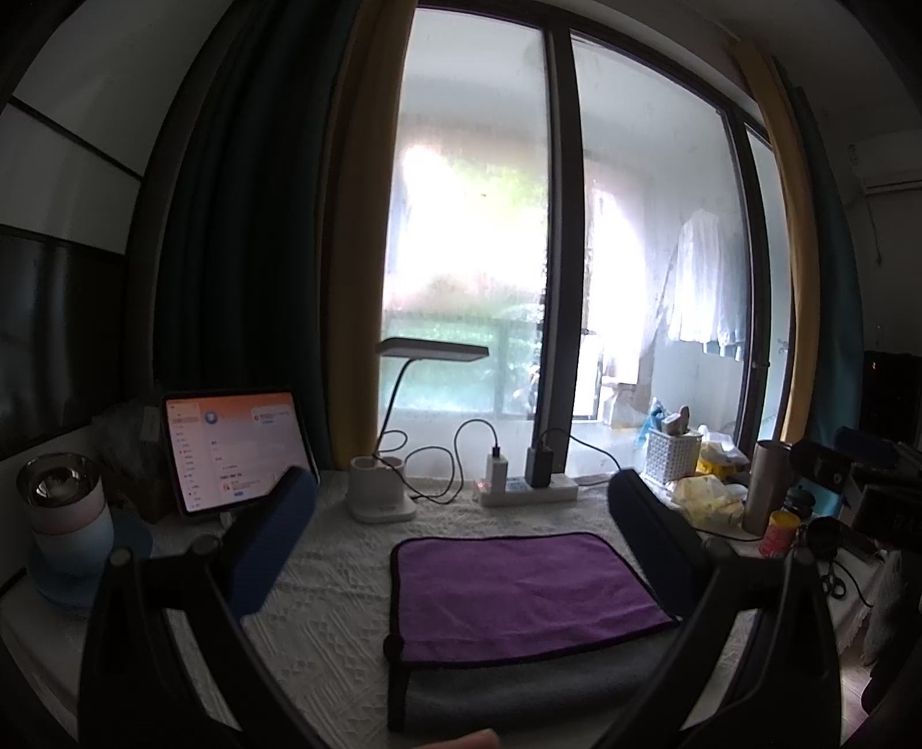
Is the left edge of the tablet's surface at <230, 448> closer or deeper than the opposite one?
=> Closer
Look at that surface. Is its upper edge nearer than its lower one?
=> No
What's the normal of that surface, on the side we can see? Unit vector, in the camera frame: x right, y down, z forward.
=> (0.79, -0.33, -0.51)
